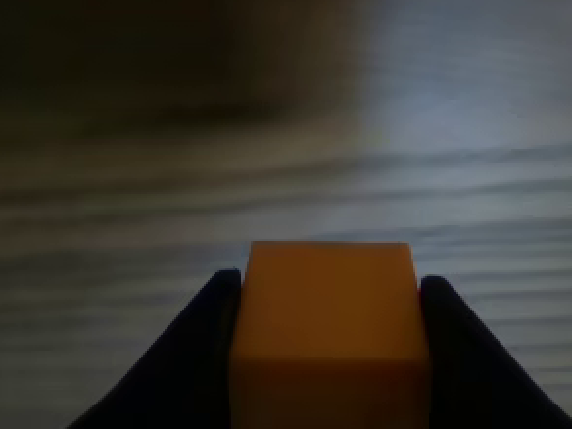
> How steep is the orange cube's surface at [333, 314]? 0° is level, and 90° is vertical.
83 degrees
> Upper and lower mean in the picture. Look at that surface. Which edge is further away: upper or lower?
the upper edge
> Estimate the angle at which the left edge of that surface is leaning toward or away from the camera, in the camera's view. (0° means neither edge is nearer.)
6 degrees toward the camera
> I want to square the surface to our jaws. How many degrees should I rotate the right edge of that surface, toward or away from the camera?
turn it 2 degrees toward the camera
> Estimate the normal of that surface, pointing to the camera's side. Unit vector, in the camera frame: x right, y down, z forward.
[0.03, -0.84, -0.54]
